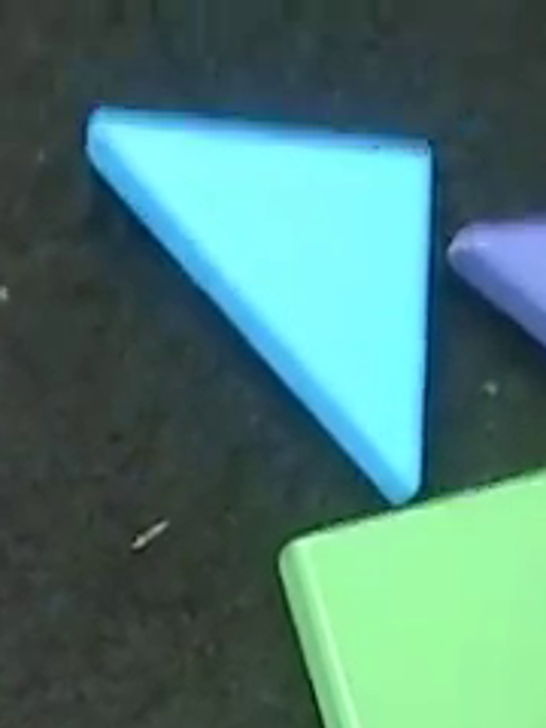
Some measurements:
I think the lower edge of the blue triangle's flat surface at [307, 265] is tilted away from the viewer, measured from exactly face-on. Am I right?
No.
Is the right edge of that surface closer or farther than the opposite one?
Farther.
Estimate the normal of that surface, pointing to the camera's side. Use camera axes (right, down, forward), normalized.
(0.12, -0.21, -0.97)
